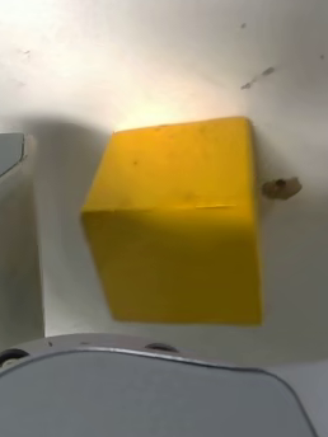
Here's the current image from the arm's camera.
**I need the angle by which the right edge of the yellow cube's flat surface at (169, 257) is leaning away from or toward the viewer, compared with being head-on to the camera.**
Toward by 5°

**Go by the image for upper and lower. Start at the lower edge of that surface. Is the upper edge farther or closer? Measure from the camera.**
Closer

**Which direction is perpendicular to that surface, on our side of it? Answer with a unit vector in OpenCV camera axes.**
x=-0.07, y=0.59, z=-0.80

